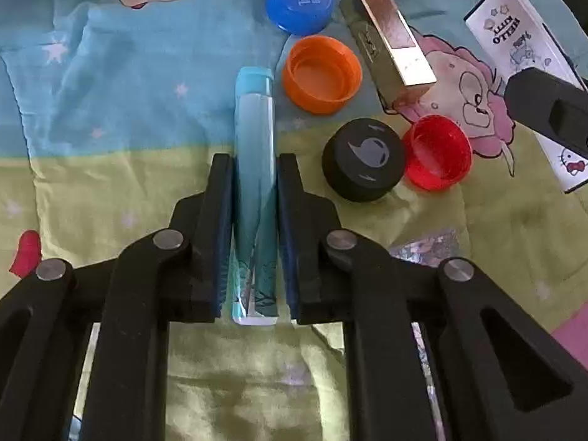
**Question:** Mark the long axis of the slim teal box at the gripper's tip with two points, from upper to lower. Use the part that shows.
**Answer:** (254, 66) and (256, 325)

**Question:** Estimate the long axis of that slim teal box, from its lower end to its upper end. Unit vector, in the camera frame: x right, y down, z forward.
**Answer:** x=-0.04, y=-0.99, z=0.15

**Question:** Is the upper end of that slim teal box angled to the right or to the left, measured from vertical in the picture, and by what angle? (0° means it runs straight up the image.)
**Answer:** 0°

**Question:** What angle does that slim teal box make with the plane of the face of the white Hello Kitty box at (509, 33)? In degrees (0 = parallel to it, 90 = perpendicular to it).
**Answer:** 22°

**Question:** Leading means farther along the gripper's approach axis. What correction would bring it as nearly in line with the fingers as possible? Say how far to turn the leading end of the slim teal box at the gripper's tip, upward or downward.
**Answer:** Turn it down by 43°

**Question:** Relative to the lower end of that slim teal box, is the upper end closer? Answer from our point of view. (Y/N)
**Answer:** N

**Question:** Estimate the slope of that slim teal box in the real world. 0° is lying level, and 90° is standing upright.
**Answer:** 4°

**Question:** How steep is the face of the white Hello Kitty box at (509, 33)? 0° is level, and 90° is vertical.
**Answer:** 77°

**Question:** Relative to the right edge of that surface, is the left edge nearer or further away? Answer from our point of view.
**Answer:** Further away

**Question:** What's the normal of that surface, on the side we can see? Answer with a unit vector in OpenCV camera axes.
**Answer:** x=-0.78, y=0.33, z=-0.53

